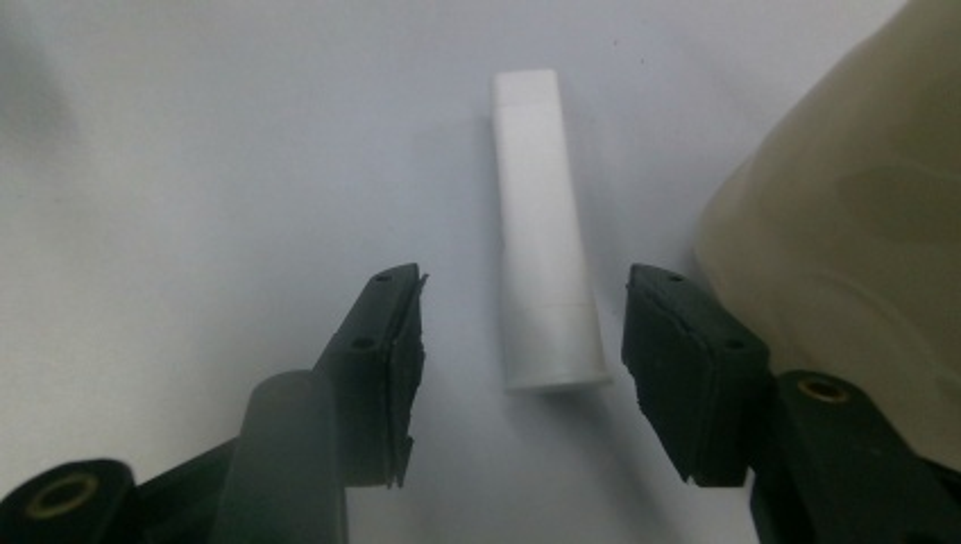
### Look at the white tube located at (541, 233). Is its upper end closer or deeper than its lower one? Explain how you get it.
Ends: upper (525, 70); lower (556, 390)
Axis, lower to upper (right, down, forward): x=-0.05, y=-0.94, z=0.33
Result: deeper

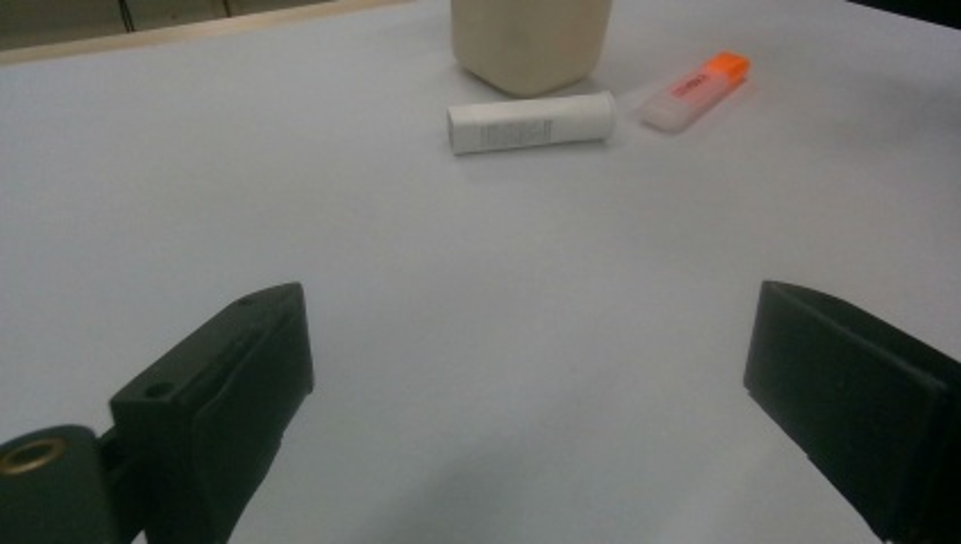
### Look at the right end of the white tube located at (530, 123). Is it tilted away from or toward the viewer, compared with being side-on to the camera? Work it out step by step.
Ends: right (613, 114); left (450, 132)
Axis, left to right (right, down, forward): x=0.98, y=-0.15, z=0.12
Result: away

